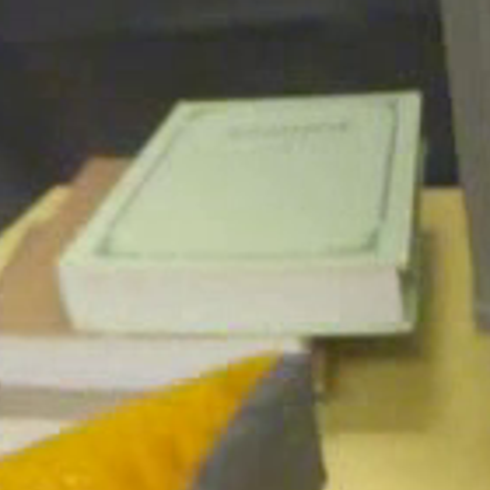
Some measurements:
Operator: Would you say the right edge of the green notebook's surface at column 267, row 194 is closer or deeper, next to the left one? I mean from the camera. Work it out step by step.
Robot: Normal (right, down, forward): [-0.14, -0.86, -0.48]
Result: closer
